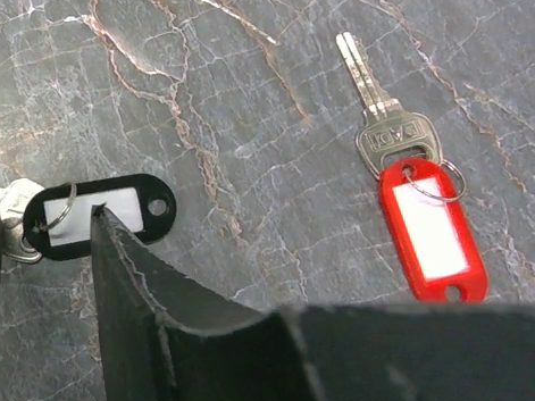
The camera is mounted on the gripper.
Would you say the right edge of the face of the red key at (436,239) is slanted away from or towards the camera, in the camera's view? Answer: Away
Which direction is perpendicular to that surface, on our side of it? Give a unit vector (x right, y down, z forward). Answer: x=0.37, y=-0.11, z=-0.92
